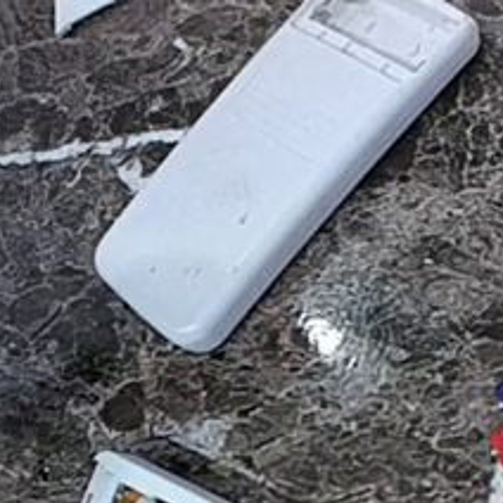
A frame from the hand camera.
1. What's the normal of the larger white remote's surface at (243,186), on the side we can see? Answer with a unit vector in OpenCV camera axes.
x=-0.43, y=-0.37, z=-0.82
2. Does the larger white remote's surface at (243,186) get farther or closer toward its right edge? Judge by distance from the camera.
Closer
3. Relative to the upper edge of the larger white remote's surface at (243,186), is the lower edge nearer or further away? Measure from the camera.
Nearer
